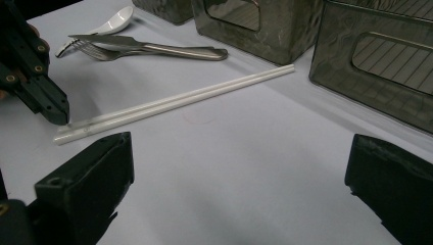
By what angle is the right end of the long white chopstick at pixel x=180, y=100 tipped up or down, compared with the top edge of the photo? 16° up
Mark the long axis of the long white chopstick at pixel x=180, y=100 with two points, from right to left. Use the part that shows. x=294, y=67 and x=52, y=138
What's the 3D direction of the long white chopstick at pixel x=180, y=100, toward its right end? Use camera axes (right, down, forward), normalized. [0.96, -0.29, 0.06]
